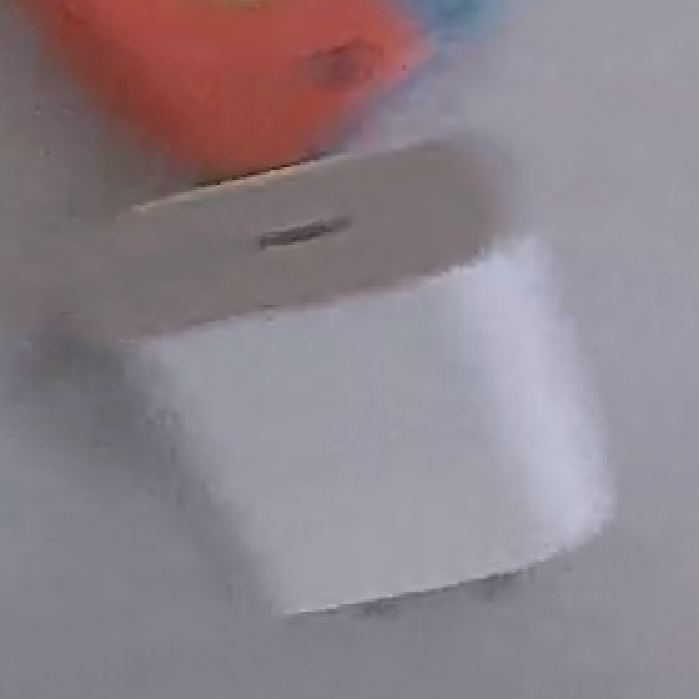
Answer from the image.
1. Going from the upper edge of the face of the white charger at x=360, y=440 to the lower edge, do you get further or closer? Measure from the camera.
Further
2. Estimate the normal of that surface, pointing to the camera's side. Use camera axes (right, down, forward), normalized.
[0.07, 0.54, -0.84]
